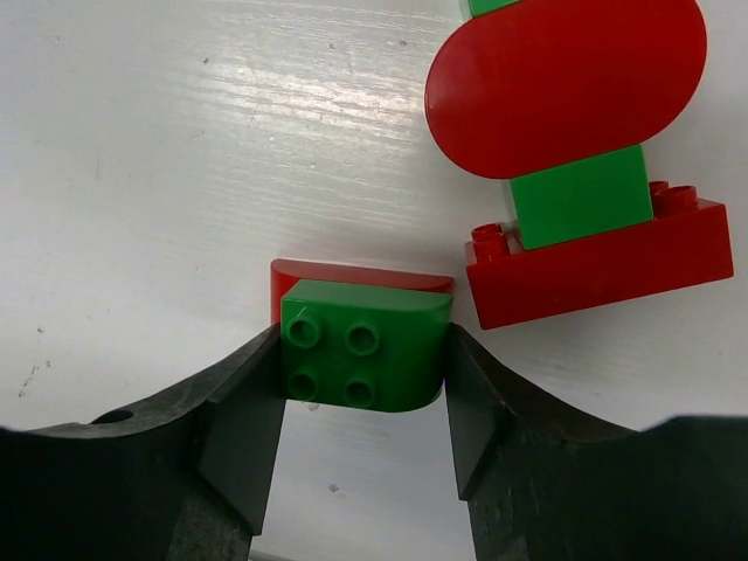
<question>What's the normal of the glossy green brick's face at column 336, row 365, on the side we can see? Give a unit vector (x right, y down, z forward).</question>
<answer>(-0.10, 0.21, -0.97)</answer>
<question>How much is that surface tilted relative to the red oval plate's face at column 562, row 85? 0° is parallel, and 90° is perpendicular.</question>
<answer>8°.</answer>
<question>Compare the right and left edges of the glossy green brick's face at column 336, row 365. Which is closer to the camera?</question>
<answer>The right edge.</answer>
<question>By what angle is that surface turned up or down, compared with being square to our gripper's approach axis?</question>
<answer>38° up.</answer>
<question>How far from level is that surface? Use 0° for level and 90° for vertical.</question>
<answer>6°.</answer>
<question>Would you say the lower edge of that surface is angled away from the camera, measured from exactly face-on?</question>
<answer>Yes.</answer>
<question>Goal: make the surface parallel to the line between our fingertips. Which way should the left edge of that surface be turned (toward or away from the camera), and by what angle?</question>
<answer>Turn it 4° toward the camera.</answer>
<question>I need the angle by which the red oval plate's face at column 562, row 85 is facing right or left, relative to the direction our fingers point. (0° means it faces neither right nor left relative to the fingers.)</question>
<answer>10° left.</answer>
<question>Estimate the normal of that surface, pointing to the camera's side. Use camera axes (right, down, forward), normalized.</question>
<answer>(-0.18, 0.32, -0.93)</answer>
